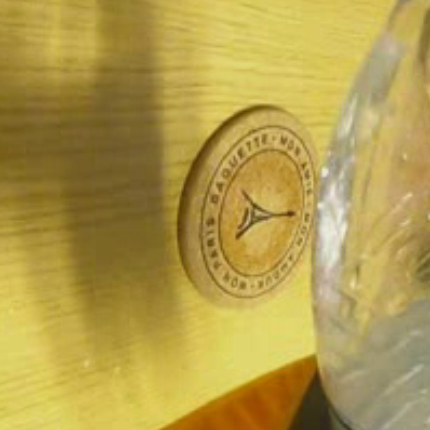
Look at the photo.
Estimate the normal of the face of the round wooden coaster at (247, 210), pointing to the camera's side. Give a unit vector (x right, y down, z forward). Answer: (0.73, 0.12, -0.67)
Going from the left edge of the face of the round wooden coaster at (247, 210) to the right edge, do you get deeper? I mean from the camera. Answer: Yes
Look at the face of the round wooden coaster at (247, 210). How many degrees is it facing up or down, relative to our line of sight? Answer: Down by 10 degrees
